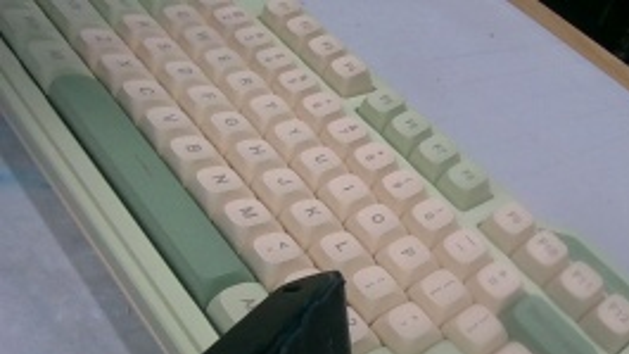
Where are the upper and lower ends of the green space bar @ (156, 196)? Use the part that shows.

(68, 75) and (227, 296)

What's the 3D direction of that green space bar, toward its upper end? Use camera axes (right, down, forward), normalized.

[-0.50, -0.59, 0.64]

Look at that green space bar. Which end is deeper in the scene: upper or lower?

Upper.

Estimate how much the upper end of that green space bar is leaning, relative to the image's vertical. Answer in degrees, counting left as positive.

36

